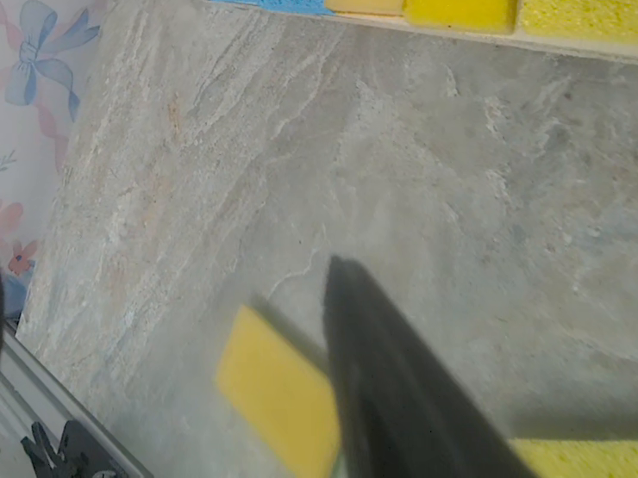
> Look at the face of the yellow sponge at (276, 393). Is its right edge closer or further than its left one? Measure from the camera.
Closer
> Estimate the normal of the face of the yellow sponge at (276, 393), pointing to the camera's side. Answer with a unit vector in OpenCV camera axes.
x=-0.52, y=-0.08, z=-0.85
